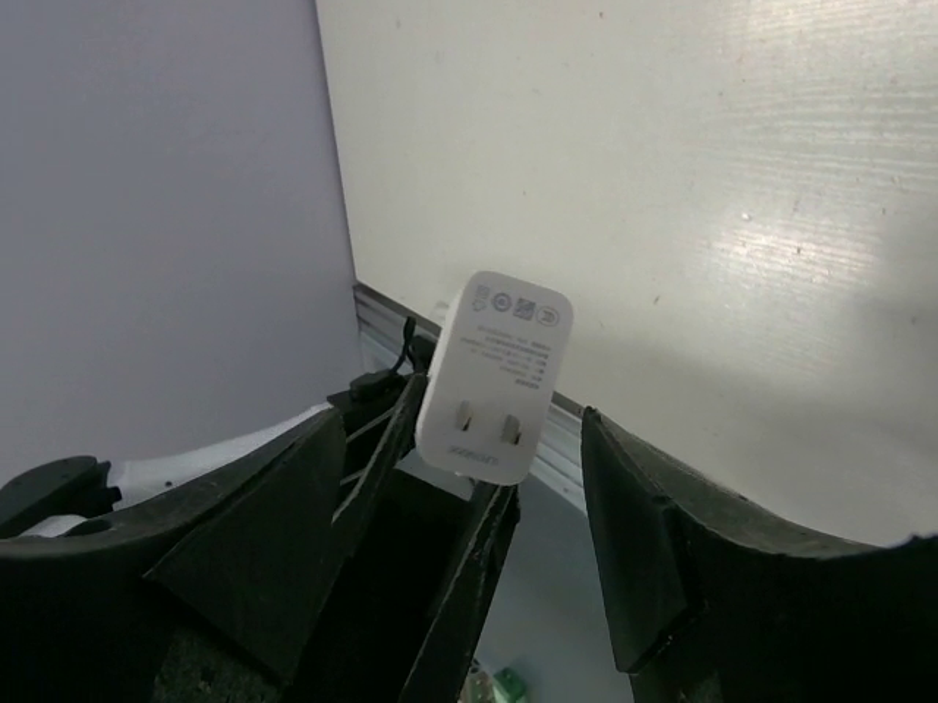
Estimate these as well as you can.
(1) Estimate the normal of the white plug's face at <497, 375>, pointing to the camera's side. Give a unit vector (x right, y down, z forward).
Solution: (0.01, 0.00, -1.00)
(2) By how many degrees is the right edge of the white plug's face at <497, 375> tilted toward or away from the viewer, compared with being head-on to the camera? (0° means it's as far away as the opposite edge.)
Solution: away by 3°
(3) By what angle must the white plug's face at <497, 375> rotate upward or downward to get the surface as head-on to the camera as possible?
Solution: turn it up by 2°
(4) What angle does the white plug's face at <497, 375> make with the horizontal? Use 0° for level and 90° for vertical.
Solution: 63°
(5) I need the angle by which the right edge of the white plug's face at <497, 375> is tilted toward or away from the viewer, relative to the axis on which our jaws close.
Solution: away by 2°
